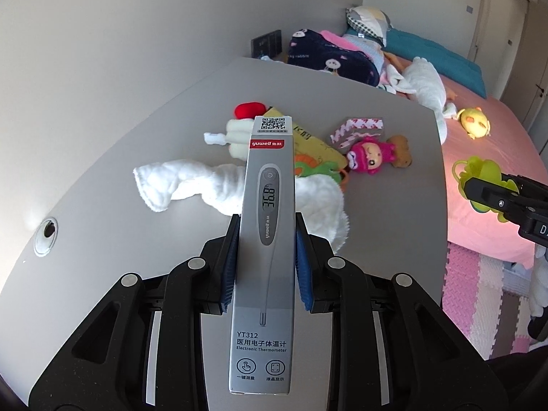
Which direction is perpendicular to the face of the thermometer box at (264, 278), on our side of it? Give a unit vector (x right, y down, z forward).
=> (-0.04, -0.43, -0.90)
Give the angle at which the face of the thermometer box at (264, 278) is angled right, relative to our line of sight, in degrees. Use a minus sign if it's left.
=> -5
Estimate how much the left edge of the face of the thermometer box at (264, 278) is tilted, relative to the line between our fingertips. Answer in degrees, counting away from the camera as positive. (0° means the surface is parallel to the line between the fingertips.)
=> 5
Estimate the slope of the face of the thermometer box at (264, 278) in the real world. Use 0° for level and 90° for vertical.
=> 7°.
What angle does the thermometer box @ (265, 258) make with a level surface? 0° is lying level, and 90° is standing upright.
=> 7°.
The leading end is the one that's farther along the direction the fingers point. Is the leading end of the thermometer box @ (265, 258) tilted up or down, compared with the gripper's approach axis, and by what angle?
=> Up by 41°.
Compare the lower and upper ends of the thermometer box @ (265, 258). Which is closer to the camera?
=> The lower end.
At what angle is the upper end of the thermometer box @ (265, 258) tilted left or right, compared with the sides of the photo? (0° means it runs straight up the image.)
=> Right by 3°.
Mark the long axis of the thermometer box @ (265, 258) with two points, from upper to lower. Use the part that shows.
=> (273, 115) and (257, 395)
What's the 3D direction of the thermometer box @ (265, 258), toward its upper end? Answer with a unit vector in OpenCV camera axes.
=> (0.04, -0.90, 0.43)
